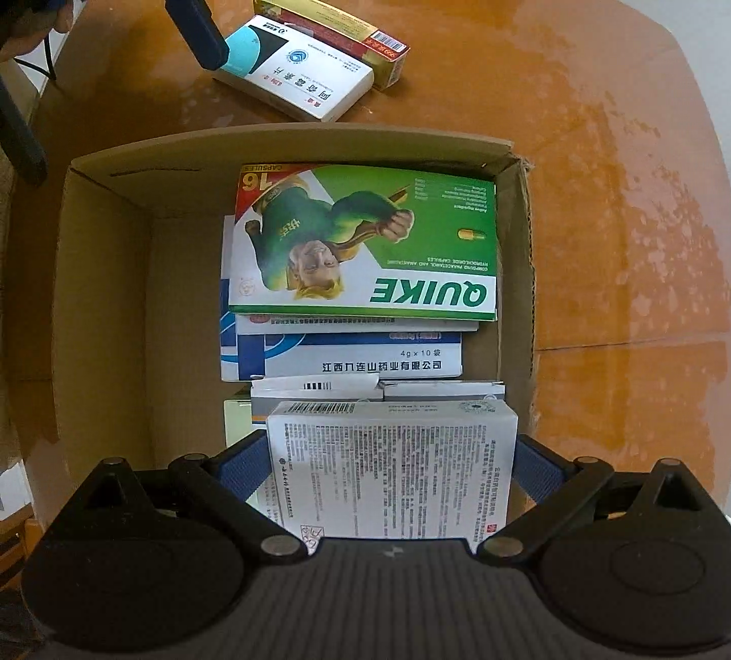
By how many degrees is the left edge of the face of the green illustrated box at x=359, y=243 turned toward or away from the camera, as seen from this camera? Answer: toward by 5 degrees
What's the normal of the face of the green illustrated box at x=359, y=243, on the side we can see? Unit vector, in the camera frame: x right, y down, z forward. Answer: x=0.09, y=0.02, z=-1.00
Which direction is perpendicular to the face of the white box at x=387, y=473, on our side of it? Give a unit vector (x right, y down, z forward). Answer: x=-0.09, y=0.04, z=-0.99
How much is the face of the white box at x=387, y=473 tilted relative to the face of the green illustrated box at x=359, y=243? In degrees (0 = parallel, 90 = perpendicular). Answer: 11 degrees
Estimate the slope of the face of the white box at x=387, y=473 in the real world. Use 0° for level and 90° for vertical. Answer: 11 degrees
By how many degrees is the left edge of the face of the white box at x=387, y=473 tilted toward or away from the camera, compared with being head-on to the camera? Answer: away by 2 degrees
